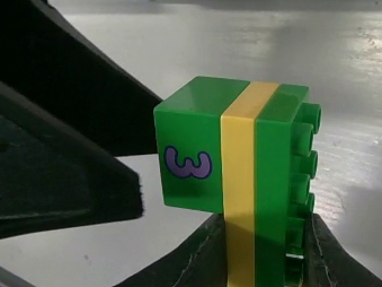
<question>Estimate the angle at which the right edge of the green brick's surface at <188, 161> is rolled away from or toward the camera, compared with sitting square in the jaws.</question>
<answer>9 degrees toward</answer>
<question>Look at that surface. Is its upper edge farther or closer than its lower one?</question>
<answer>closer</answer>
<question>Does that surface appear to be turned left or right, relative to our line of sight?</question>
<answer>left</answer>
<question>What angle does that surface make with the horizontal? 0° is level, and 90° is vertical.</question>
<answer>27 degrees</answer>
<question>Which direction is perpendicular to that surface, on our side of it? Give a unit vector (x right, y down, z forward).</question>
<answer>(-0.35, 0.37, -0.86)</answer>
